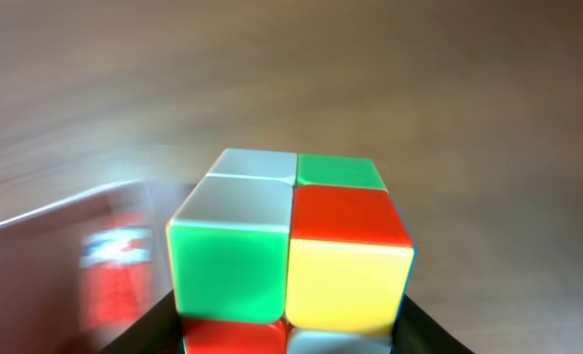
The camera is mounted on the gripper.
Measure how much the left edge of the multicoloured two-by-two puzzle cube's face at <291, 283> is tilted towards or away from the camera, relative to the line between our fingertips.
away by 3°
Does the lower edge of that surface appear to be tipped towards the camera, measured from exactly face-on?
no
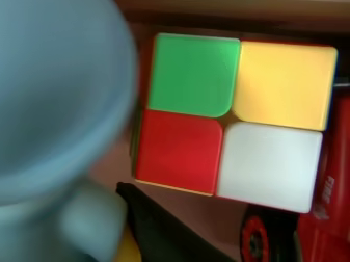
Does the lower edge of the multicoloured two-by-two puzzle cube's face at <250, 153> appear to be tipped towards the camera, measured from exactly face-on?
no
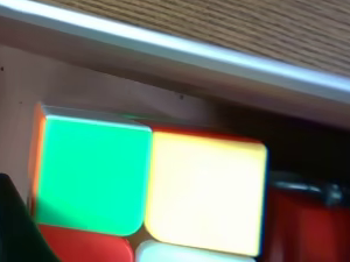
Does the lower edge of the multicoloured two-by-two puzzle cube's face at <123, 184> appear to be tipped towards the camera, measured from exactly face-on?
no
